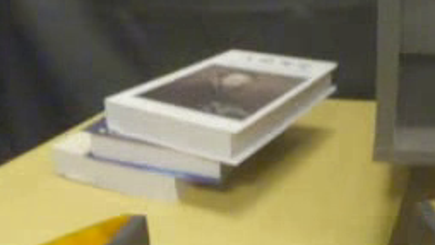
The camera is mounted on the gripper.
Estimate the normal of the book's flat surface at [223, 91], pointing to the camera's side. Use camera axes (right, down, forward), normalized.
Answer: x=-0.04, y=-0.90, z=-0.43
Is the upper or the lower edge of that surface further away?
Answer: Upper.
